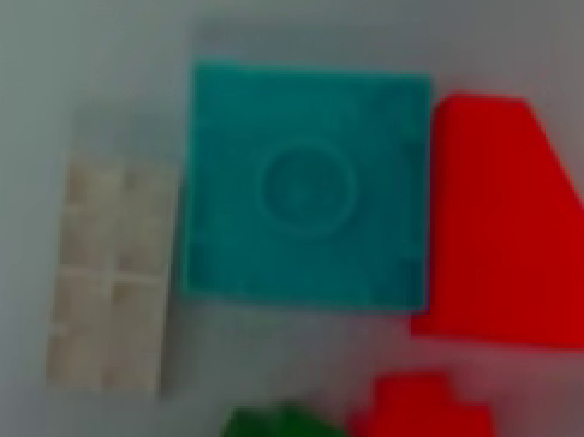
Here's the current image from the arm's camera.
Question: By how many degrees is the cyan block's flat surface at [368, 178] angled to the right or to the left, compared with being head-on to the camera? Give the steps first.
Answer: Normal (right, down, forward): x=0.14, y=-0.06, z=-0.99
Result: right by 11 degrees

